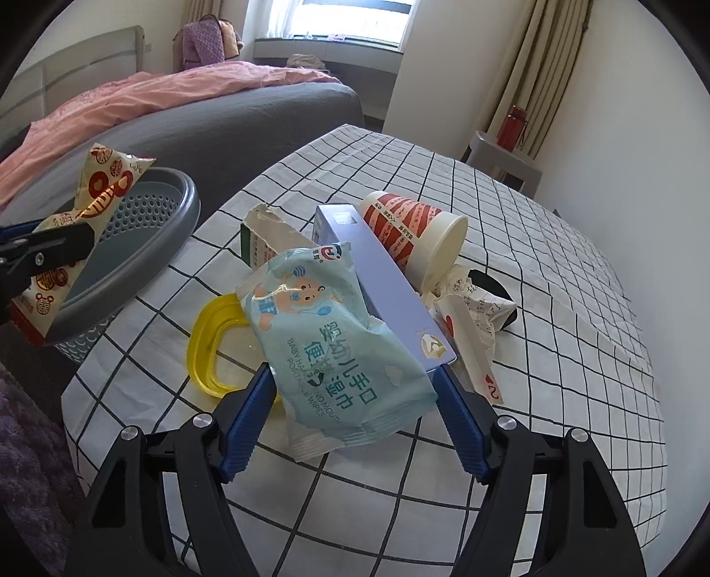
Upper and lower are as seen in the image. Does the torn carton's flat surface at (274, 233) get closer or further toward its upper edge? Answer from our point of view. further
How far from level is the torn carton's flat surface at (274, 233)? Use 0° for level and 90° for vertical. 23 degrees
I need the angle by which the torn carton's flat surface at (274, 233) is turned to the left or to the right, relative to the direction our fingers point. to the left by 2 degrees
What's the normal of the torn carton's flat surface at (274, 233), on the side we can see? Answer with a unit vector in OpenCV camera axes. x=-0.03, y=-0.38, z=-0.92
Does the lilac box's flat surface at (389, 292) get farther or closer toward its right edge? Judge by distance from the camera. farther
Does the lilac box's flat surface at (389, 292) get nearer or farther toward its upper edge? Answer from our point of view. farther
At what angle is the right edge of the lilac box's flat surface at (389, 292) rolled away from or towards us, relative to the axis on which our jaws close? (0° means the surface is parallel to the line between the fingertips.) away from us by 11 degrees
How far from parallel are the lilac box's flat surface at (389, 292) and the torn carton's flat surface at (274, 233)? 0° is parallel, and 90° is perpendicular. 24 degrees
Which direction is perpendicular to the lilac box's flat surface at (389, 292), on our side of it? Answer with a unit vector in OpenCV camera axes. x=0.20, y=-0.66, z=-0.72
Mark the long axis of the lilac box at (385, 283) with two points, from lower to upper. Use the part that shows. (438, 369) and (328, 198)
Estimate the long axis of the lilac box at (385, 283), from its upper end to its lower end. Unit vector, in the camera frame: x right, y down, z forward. x=0.41, y=0.73, z=-0.56
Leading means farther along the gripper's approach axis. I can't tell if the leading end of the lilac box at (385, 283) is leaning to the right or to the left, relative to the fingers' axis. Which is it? to the left
